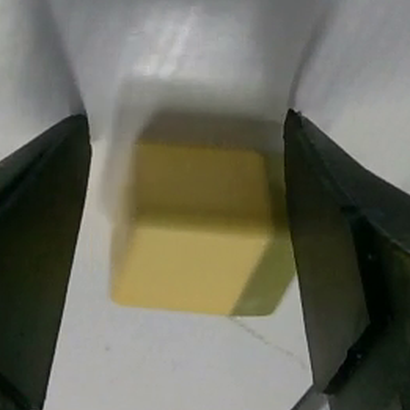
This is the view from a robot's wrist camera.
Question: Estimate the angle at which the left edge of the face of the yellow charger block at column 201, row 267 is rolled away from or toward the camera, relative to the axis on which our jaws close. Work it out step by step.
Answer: Normal (right, down, forward): (0.02, 0.76, -0.65)
Line between the fingertips: (1.00, 0.00, -0.01)
Result: toward by 2°

